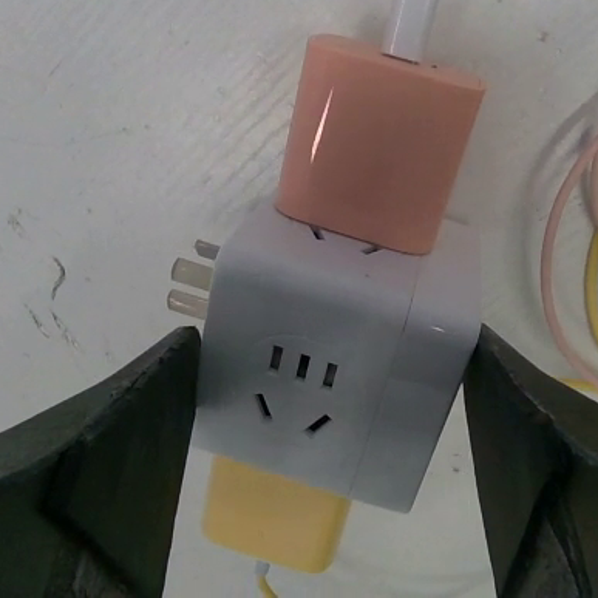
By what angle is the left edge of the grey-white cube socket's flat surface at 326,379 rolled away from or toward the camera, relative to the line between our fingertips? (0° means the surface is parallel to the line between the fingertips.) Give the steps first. Normal (right, down, forward): x=-0.20, y=0.40, z=-0.90
Line between the fingertips: x=1.00, y=0.01, z=-0.10
Result: 6° away from the camera
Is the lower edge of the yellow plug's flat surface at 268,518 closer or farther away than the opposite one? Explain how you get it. Normal (right, down, forward): x=-0.19, y=0.41, z=-0.89
Result: farther away
